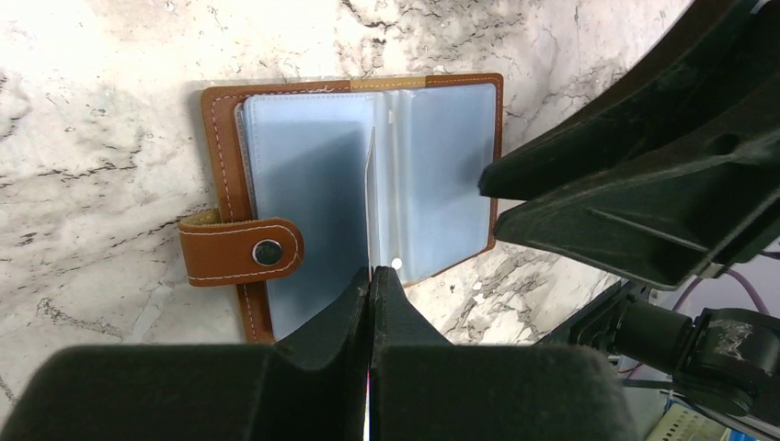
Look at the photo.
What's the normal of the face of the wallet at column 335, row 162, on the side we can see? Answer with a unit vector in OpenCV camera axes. [0.65, 0.22, -0.73]
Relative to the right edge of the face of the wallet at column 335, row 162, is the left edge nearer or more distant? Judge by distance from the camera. Nearer
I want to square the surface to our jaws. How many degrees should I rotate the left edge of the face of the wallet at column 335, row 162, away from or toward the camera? Turn it 40 degrees away from the camera
